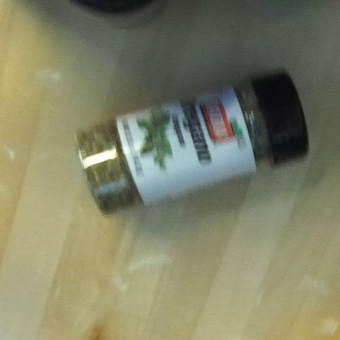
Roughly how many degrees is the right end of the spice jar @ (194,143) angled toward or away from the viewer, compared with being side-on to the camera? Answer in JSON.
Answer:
{"direction": "away", "degrees": 3}
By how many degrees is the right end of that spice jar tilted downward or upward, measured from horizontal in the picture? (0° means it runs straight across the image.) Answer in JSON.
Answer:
{"direction": "up", "degrees": 17}
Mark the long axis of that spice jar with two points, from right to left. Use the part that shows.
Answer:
(302,110) and (85,176)
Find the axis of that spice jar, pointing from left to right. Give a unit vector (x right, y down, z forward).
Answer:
[0.95, -0.31, 0.00]
